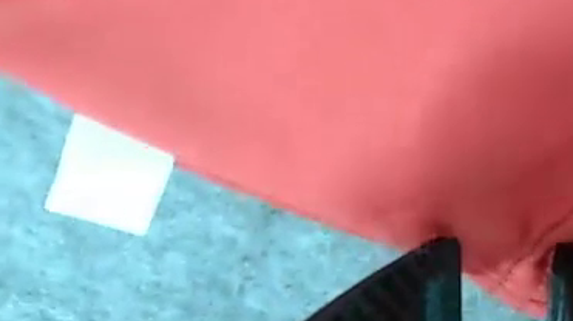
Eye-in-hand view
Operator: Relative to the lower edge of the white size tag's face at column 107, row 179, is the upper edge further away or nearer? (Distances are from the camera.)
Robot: nearer
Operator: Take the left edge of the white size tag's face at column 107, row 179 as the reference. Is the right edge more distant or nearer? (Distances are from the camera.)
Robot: nearer
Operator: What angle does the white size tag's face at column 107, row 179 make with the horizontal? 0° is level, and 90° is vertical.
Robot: 1 deg
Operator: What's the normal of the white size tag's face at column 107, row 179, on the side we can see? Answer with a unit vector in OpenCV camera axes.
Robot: [-0.35, 0.61, -0.71]
